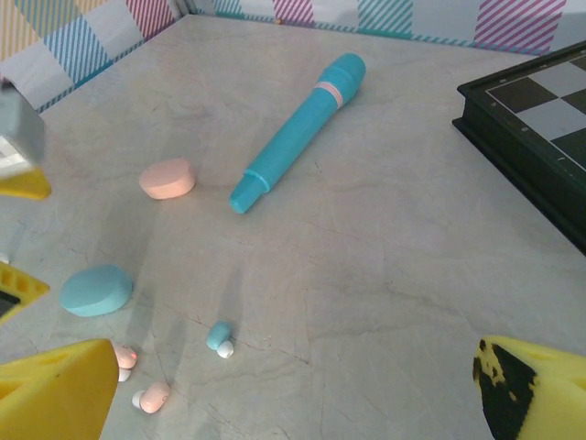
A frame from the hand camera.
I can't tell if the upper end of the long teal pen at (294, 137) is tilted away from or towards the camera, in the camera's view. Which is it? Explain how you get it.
Ends: upper (361, 58); lower (233, 209)
Axis, lower to upper (right, down, forward): (0.56, -0.74, 0.36)
Result: Away
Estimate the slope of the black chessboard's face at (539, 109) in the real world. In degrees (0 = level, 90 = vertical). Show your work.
Normal (right, down, forward): (-0.22, -0.61, -0.76)
Up: (-0.21, -0.61, -0.76)
Result: 0°
